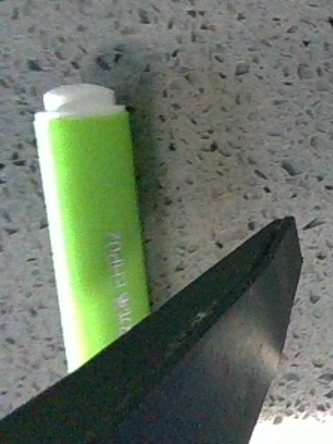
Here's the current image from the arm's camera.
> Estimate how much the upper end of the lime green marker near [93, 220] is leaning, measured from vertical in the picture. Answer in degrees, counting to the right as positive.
-6
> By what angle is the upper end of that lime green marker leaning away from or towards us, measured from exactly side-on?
12 degrees towards
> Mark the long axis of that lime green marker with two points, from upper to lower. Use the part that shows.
[80, 84] and [107, 361]
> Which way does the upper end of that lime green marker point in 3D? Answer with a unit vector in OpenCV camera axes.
(-0.11, -0.97, -0.22)
